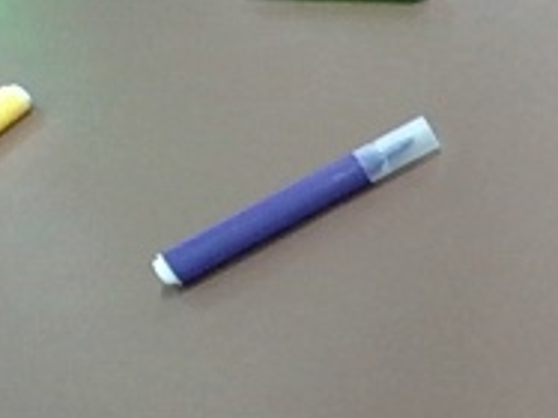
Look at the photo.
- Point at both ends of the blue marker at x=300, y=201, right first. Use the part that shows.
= x=432, y=131 and x=158, y=276
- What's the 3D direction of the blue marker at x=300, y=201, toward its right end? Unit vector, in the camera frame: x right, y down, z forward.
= [0.86, -0.51, -0.05]
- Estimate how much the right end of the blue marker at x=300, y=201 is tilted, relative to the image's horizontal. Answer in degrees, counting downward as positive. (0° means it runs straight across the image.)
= -28
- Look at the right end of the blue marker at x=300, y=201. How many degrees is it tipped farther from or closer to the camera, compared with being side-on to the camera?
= 2° closer.
